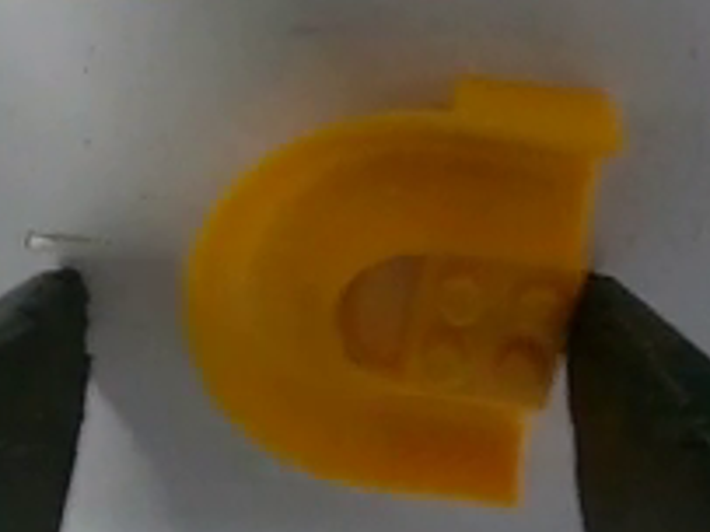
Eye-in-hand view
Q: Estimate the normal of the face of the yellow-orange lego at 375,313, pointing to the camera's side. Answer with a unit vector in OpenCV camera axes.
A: [0.01, 0.56, -0.83]
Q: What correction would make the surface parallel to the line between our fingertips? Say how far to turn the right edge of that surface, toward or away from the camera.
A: Turn it 2 degrees toward the camera.
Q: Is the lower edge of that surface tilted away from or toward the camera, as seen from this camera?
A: Away.
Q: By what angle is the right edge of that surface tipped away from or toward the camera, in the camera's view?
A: 2 degrees away.
